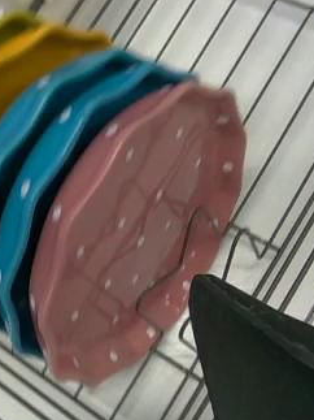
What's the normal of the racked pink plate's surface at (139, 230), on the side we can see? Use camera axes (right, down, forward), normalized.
[0.81, 0.38, -0.45]

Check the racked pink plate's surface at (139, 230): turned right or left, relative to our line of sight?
right

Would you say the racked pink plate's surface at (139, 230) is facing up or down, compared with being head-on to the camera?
down

